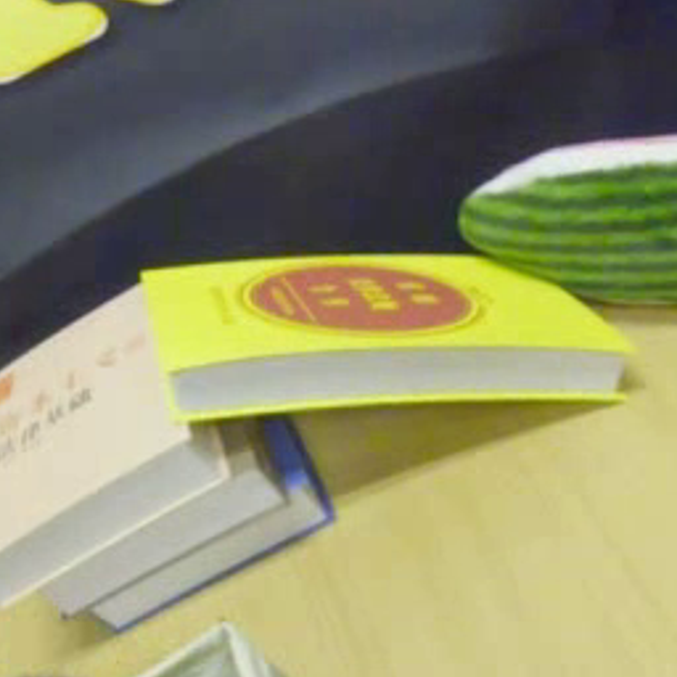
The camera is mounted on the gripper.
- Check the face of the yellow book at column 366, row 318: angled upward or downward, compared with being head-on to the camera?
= Upward.
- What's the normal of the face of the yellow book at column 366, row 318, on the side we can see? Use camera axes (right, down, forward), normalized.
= x=0.00, y=-0.91, z=-0.42
